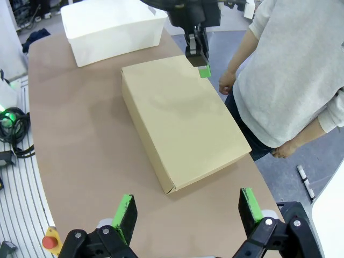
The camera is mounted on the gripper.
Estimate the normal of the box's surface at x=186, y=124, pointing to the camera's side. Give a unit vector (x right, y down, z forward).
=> [0.17, -0.44, -0.88]
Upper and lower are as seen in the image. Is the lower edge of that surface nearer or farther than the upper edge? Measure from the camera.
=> nearer
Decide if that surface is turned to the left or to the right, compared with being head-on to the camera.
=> to the right
